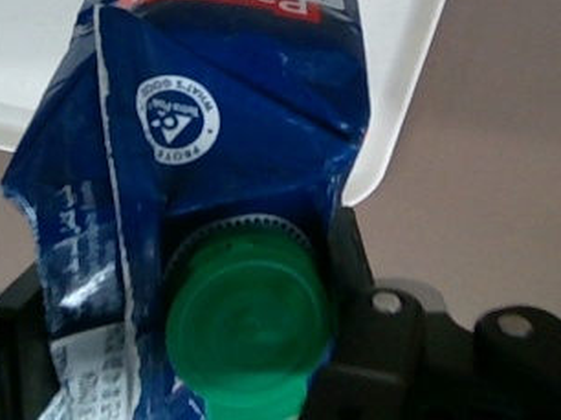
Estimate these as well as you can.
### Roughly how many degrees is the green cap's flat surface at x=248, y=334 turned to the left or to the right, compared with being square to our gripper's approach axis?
3° right.

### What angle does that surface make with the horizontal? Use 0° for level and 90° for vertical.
19°.

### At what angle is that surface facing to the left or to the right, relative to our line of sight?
3° right.

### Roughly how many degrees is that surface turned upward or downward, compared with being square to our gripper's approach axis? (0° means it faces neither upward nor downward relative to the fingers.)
2° up.

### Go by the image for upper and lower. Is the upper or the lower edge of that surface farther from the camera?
Lower.

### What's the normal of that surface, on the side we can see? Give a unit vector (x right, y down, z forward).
[0.09, 0.38, -0.92]

